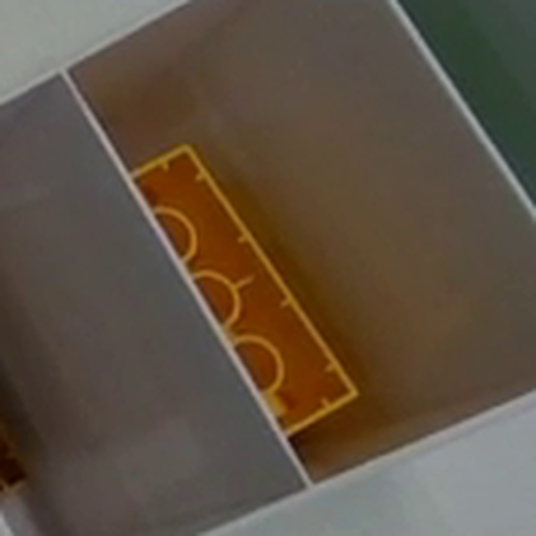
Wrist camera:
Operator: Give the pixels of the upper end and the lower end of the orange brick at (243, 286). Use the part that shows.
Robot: (161, 155) and (328, 423)
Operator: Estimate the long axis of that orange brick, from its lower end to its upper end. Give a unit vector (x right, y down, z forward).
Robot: x=-0.49, y=-0.87, z=0.01
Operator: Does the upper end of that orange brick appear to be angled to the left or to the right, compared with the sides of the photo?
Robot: Left
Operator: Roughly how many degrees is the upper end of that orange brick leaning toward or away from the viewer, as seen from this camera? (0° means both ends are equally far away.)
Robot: 1 degree away
